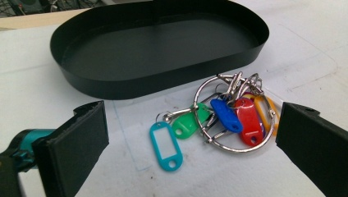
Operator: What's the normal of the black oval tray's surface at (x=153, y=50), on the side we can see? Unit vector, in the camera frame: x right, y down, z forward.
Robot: (0.10, -0.60, -0.79)
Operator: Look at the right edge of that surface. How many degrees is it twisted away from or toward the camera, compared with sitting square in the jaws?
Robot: 6 degrees away from the camera
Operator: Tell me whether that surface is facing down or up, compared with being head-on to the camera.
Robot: Up
